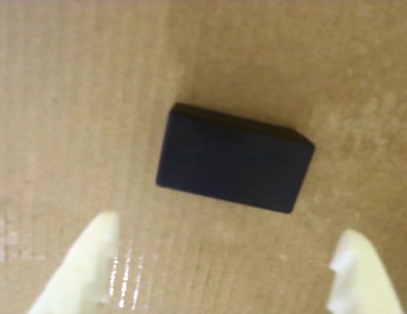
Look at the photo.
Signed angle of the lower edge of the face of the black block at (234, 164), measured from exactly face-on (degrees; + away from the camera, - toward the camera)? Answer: 24
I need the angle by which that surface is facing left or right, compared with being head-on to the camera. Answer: right by 6 deg
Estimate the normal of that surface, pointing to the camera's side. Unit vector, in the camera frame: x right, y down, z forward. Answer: [0.05, 0.40, -0.92]
